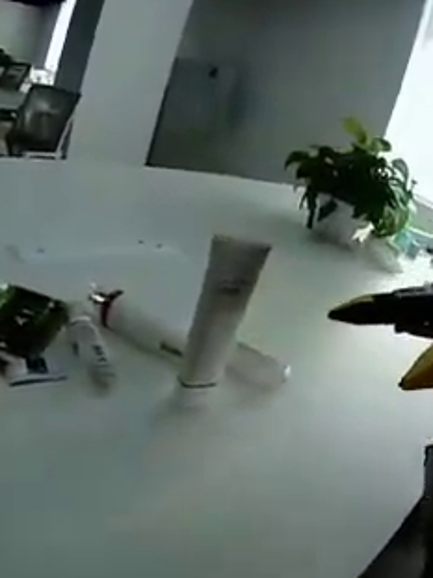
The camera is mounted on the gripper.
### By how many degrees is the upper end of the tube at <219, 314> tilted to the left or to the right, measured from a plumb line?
2 degrees to the left.

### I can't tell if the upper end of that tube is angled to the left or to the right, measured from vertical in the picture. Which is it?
To the right.

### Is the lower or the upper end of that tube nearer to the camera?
The upper end.

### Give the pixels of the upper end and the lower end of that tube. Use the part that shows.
<243, 237> and <195, 391>

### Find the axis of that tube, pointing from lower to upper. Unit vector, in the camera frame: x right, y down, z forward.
[0.25, -0.86, -0.44]

